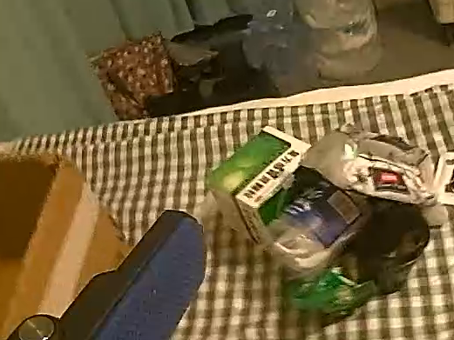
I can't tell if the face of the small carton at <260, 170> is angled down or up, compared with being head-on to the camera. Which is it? Up.
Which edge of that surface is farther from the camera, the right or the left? The left edge.
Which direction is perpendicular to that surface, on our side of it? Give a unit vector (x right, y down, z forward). [-0.33, -0.70, -0.64]
